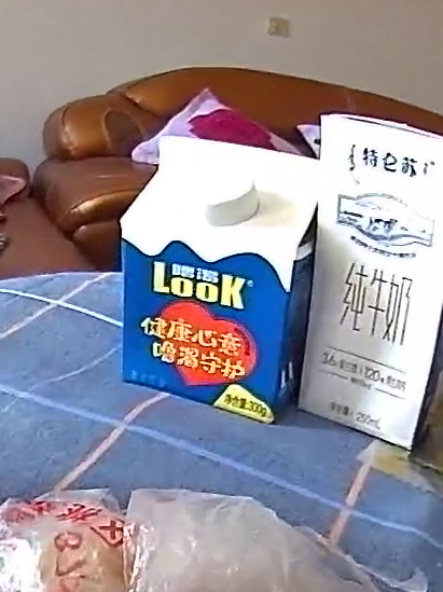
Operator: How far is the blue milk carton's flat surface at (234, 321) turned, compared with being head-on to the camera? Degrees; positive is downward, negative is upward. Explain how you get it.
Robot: Normal (right, down, forward): [-0.37, 0.23, -0.90]
Result: 16
